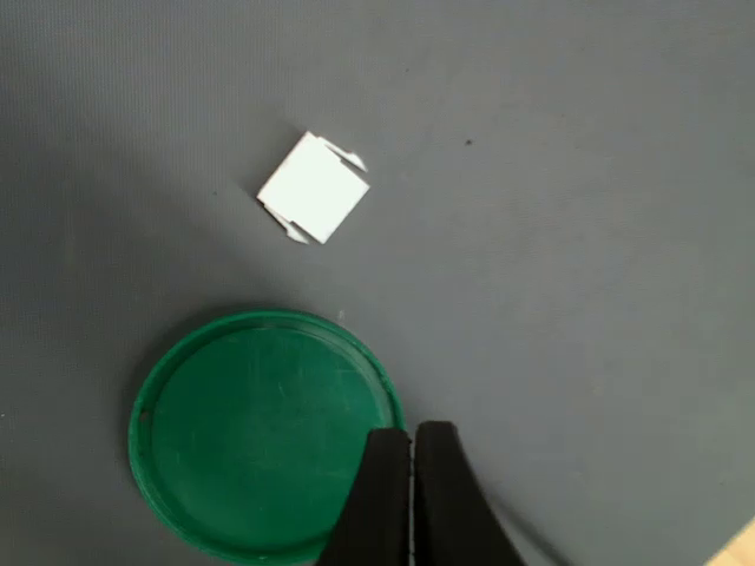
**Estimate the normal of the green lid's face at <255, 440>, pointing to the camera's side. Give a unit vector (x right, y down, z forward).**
(0.12, 0.20, -0.97)

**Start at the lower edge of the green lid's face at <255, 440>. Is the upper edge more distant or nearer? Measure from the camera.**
nearer

